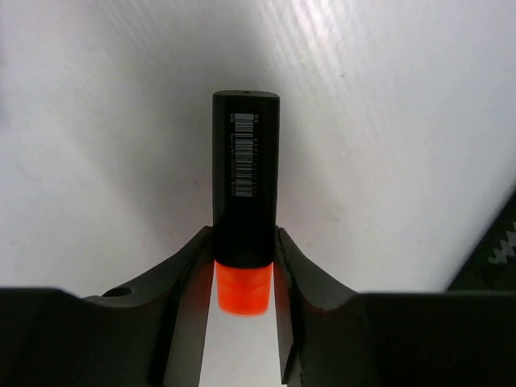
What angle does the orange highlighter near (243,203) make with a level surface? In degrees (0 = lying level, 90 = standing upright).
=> 12 deg
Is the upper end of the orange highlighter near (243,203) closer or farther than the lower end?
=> closer
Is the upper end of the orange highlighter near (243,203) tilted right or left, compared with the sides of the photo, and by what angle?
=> 0 deg
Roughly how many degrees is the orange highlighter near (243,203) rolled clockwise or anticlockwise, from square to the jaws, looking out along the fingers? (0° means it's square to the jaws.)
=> 0 deg
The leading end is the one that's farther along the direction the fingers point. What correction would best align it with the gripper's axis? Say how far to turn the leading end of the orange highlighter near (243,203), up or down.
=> turn it 57 deg down
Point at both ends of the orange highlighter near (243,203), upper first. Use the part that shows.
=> (243,91) and (244,316)
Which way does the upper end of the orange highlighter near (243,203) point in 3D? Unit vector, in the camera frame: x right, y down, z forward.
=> (0.01, -0.95, -0.30)
